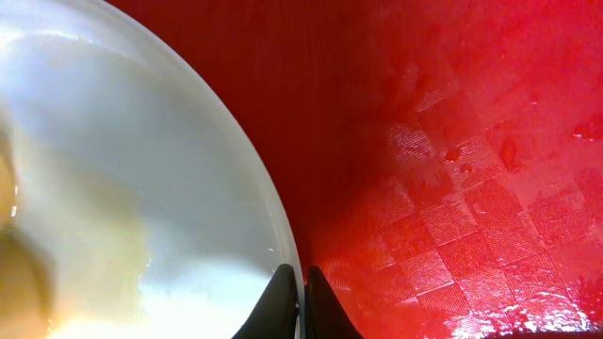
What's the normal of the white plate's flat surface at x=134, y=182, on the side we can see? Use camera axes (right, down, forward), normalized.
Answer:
(-0.19, 0.21, -0.96)
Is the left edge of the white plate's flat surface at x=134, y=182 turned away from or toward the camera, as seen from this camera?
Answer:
Away
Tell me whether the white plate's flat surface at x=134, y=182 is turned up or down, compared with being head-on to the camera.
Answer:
Down
